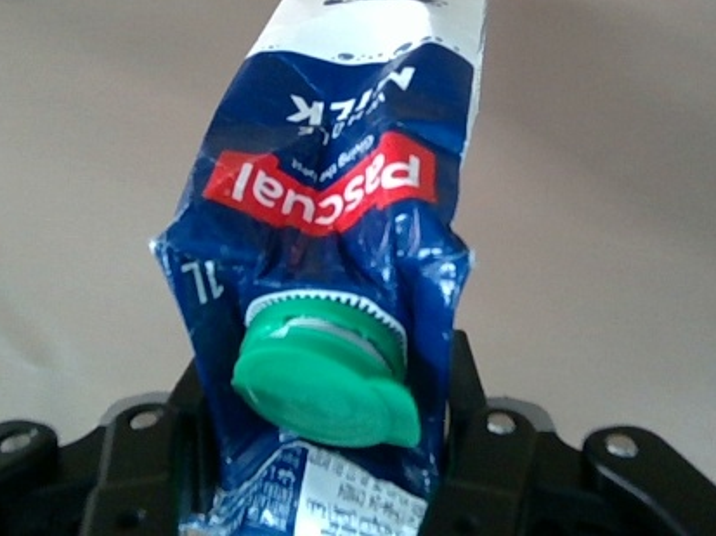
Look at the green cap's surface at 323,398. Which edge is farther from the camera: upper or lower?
Lower
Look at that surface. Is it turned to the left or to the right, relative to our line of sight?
Left
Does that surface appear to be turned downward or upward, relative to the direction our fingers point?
Down
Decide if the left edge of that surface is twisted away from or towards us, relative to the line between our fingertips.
Away
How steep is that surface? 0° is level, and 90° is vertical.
7°
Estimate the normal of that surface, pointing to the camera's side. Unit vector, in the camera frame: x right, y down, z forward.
(-0.21, 0.70, -0.68)
